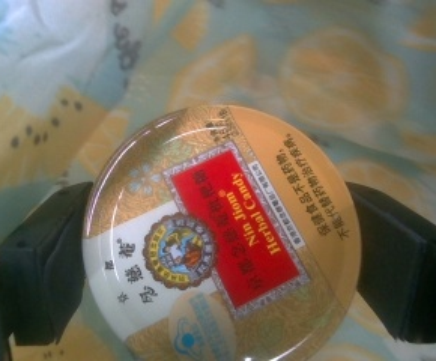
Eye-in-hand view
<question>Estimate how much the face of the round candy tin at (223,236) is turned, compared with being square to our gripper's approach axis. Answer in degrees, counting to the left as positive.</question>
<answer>0</answer>
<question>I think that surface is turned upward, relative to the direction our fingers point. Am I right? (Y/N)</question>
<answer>Y</answer>
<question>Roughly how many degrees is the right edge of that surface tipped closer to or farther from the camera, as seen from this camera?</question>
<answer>Farther from the camera by 7 degrees.</answer>
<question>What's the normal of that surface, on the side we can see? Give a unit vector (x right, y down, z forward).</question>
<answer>[0.11, -0.19, -0.98]</answer>
